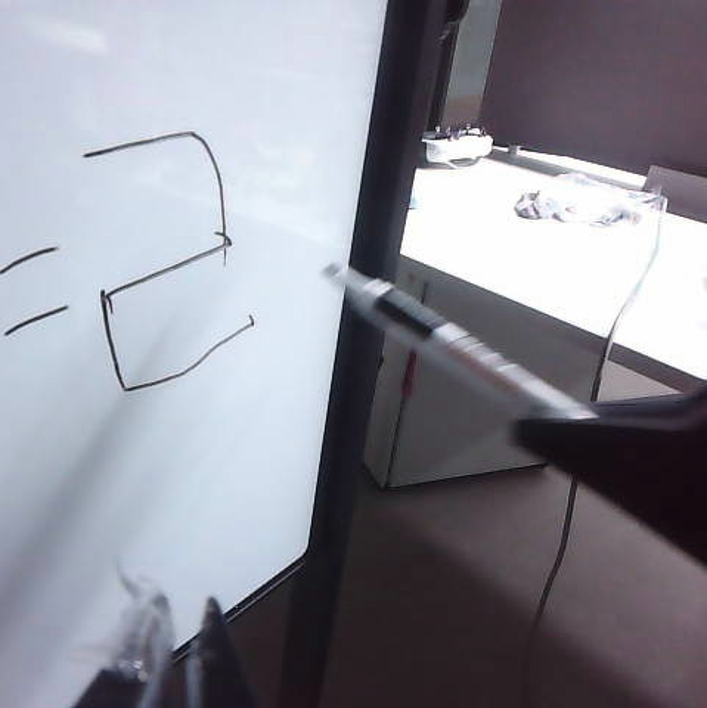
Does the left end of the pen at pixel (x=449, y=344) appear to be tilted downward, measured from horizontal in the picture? No
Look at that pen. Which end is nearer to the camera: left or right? The right end
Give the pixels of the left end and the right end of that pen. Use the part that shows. (x=327, y=267) and (x=585, y=430)
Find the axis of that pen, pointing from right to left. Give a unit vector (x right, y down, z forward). (-0.77, -0.55, 0.32)
